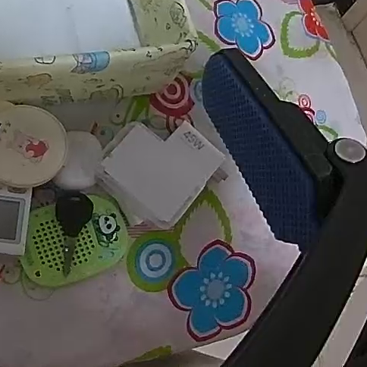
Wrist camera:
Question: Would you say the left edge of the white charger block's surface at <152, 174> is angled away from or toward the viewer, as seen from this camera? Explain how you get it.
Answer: Normal (right, down, forward): x=0.41, y=-0.20, z=-0.89
Result: toward the viewer

